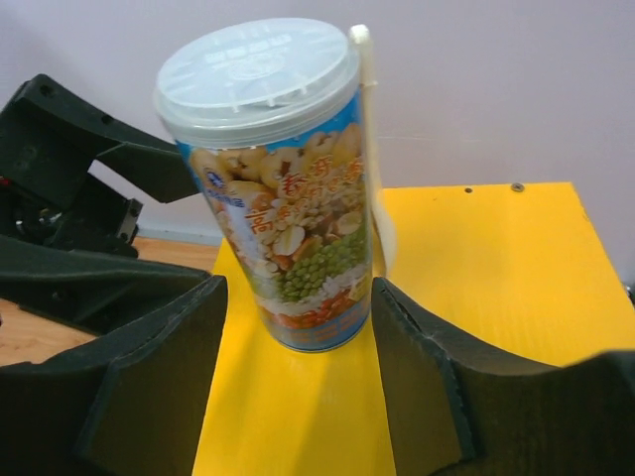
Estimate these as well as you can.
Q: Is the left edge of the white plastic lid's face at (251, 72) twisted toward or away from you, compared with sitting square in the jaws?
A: Away.
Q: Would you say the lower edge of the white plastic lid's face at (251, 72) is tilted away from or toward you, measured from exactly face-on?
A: Toward.
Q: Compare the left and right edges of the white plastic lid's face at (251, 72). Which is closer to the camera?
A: Right.
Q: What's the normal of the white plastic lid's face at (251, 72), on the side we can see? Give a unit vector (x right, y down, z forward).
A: x=-0.14, y=-0.64, z=-0.75
